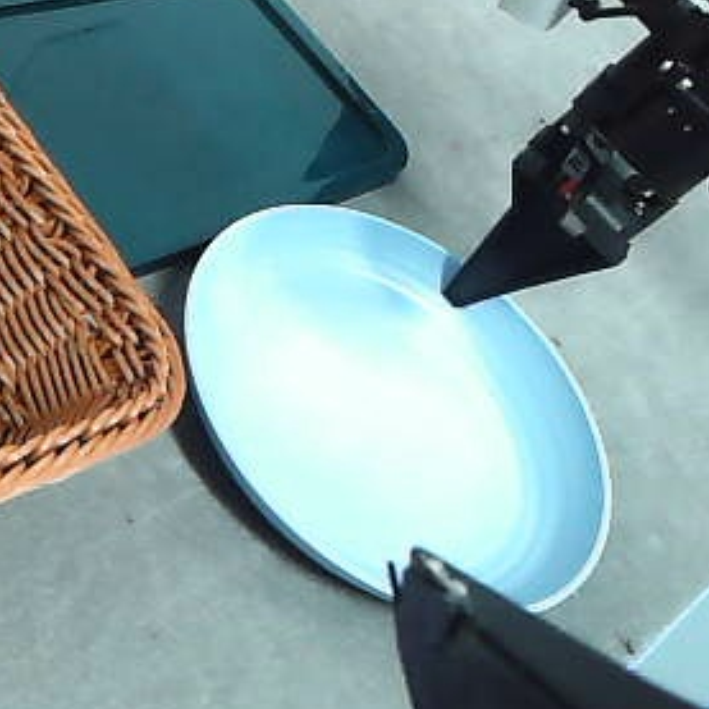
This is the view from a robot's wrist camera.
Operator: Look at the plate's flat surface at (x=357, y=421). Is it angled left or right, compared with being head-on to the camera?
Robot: Right.
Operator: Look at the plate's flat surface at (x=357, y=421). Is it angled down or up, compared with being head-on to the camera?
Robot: Up.
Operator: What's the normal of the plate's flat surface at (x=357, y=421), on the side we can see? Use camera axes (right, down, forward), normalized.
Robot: [0.52, -0.56, -0.65]
